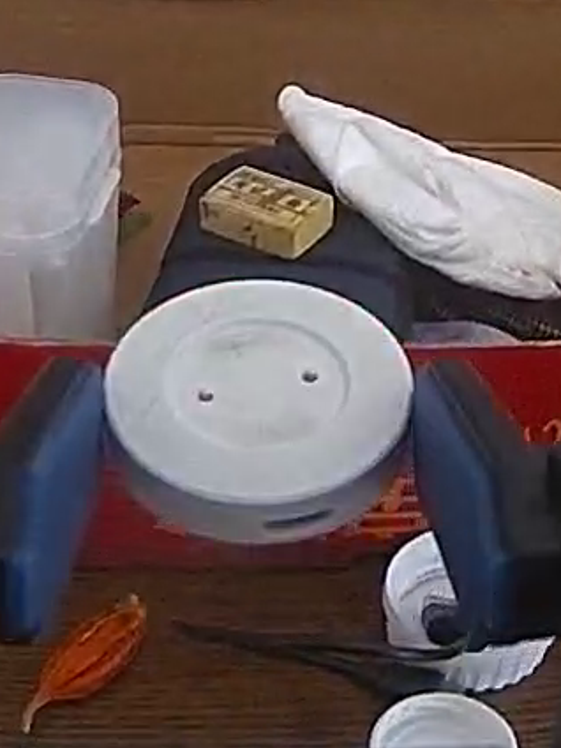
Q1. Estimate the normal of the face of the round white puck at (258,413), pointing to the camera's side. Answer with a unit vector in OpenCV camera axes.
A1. x=0.02, y=-0.59, z=-0.81

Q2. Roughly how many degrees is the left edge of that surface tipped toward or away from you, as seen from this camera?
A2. 0°

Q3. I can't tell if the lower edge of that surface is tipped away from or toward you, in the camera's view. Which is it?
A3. toward

